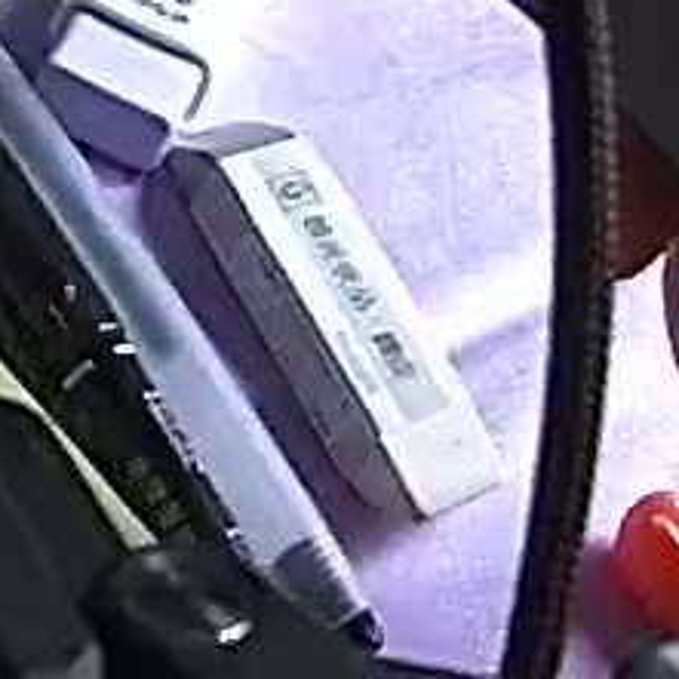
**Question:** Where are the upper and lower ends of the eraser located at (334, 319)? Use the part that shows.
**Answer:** (209, 119) and (451, 520)

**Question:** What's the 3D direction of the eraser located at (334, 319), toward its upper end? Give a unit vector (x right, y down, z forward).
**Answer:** [-0.52, -0.79, 0.32]

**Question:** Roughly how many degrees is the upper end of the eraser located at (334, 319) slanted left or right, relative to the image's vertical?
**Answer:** Left by 31 degrees.

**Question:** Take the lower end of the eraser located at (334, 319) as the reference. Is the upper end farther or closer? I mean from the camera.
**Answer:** Farther.

